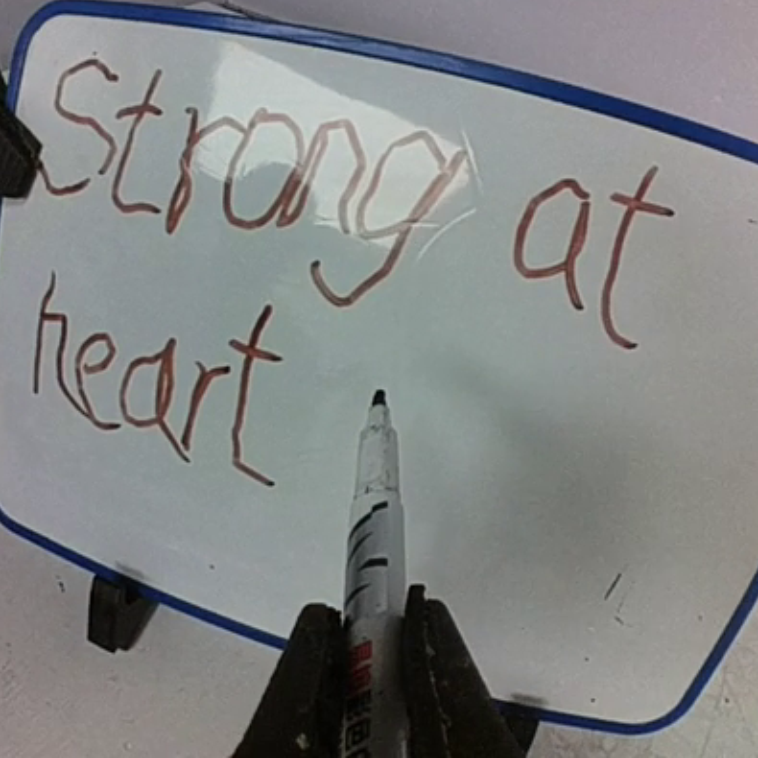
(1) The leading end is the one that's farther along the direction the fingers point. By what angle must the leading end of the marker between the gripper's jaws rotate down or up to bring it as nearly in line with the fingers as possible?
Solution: turn it up by 2°
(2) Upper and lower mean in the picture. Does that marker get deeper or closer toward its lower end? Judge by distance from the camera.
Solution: closer
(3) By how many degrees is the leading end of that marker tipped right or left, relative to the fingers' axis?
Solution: right by 2°
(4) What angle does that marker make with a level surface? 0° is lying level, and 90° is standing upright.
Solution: 19°
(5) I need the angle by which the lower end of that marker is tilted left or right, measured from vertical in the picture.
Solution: left by 1°
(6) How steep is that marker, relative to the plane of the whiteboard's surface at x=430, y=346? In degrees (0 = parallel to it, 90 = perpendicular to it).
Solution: 73°
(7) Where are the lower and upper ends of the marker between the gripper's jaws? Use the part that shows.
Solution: x=371, y=757 and x=380, y=390
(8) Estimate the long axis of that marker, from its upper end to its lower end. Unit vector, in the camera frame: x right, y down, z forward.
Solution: (-0.01, 0.52, -0.86)
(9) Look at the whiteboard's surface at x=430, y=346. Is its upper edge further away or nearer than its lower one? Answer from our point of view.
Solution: nearer
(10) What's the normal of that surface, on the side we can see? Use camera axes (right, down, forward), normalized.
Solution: (-0.19, 0.29, -0.94)
